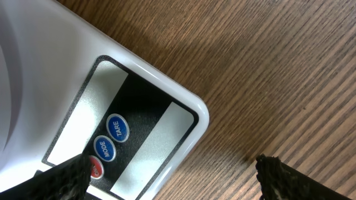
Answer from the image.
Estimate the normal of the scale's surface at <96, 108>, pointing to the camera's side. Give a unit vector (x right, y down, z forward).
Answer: (-0.01, 0.25, -0.97)
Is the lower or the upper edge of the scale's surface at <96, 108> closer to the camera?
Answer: the upper edge
